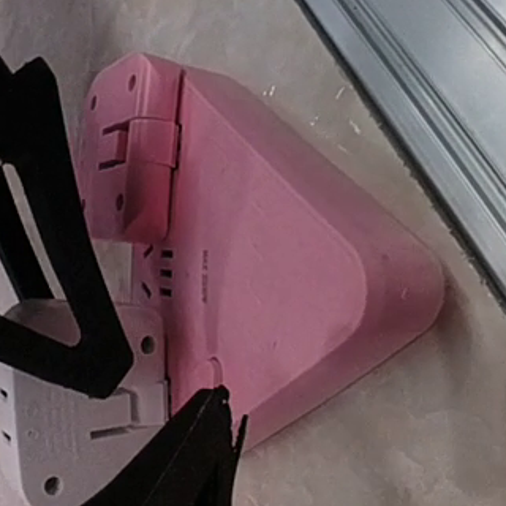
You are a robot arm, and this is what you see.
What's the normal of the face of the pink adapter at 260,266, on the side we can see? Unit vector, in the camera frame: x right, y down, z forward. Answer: (-0.75, -0.02, -0.66)
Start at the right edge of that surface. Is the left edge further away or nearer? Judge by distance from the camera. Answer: further away
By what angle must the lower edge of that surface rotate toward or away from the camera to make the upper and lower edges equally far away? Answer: 0°
